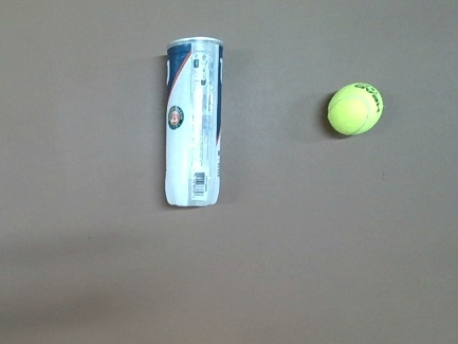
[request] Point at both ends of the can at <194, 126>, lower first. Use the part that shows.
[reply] <190, 206> and <198, 37>
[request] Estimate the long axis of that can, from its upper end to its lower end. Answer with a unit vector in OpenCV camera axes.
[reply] [-0.05, 1.00, -0.02]
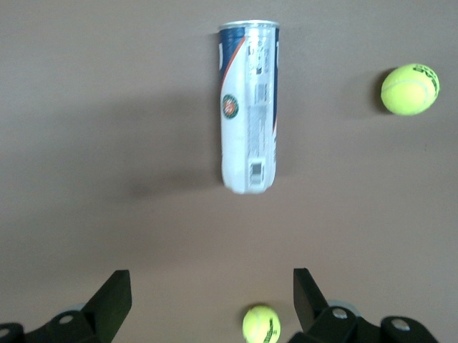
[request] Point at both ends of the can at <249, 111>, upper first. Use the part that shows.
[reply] <248, 20> and <249, 193>
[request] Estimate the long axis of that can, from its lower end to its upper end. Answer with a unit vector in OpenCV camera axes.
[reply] [-0.02, -0.95, -0.30]
